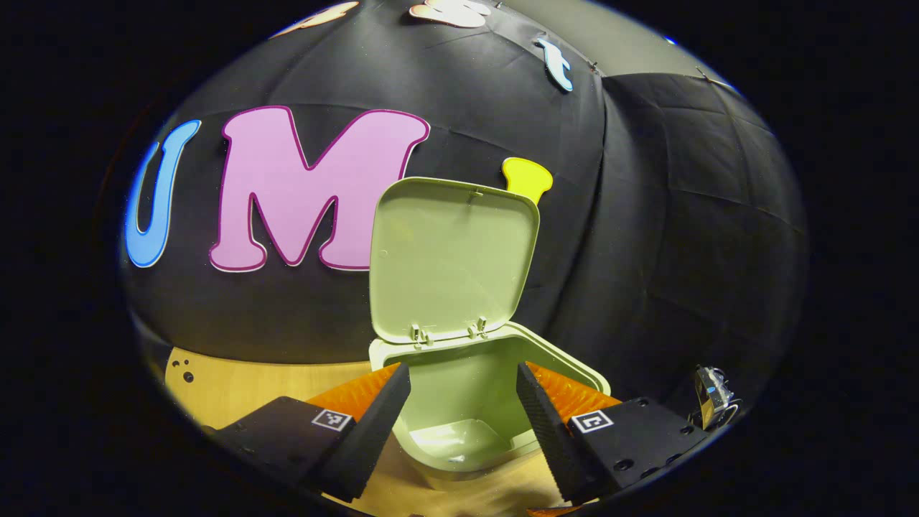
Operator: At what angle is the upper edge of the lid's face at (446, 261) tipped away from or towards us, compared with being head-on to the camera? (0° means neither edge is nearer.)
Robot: 19 degrees towards
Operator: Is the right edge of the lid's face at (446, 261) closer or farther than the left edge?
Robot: farther
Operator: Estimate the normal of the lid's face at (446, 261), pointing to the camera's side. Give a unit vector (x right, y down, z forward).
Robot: x=0.45, y=0.29, z=-0.84
